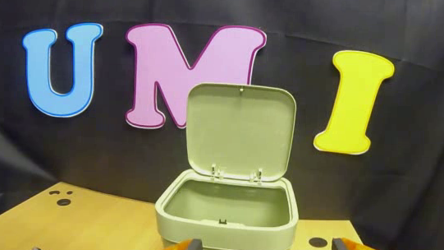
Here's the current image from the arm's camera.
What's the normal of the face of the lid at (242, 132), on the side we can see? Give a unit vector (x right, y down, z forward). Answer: [-0.19, 0.33, -0.92]
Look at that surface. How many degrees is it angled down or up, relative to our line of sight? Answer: Down by 21 degrees
